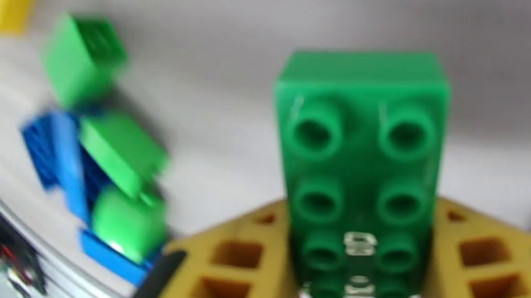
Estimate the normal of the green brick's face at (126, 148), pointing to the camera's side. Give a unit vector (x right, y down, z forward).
(0.51, -0.72, -0.47)
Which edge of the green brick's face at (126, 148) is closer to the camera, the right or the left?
The left edge.
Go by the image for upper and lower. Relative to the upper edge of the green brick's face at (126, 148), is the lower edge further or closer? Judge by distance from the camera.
Closer.
